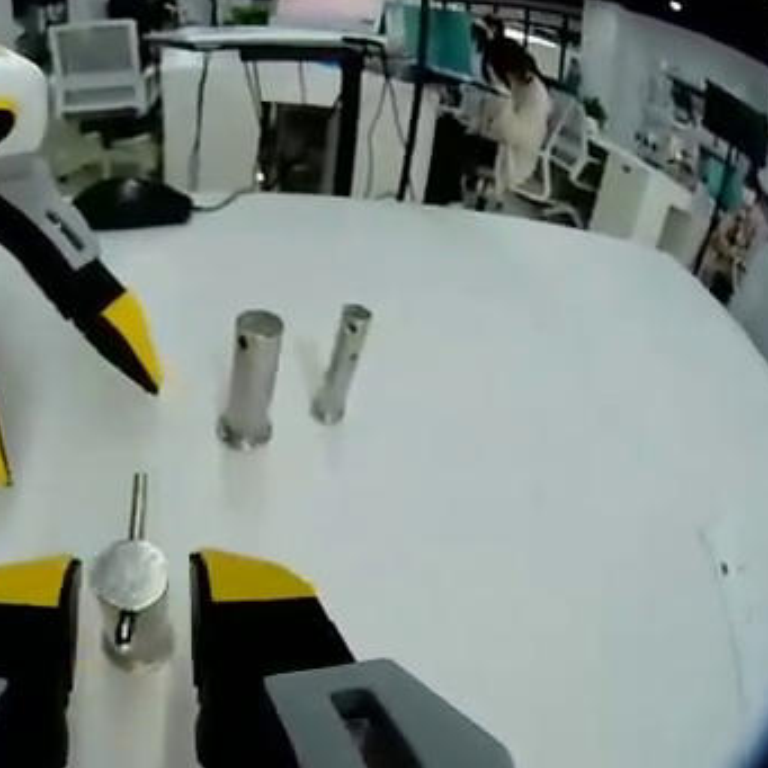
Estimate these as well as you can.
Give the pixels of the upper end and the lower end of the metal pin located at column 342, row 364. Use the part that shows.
column 359, row 305 and column 323, row 422
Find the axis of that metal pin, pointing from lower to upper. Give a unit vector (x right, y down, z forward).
(0.30, -0.72, -0.62)
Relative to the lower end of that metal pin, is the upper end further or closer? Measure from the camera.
closer
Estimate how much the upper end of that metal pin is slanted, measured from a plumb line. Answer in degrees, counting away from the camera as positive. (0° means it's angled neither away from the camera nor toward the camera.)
0
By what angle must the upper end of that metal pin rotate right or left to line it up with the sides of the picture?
turn it left by 17 degrees
